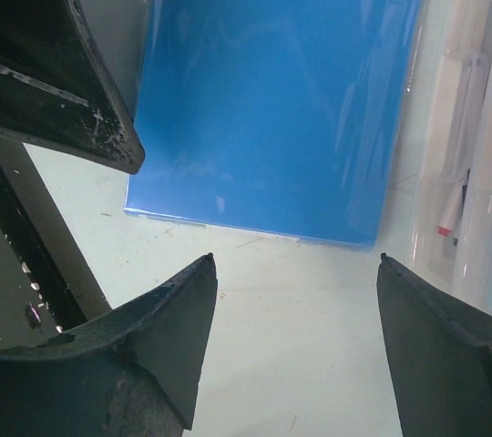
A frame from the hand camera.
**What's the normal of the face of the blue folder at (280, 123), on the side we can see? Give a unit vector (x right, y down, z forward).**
[0.03, 0.14, -0.99]

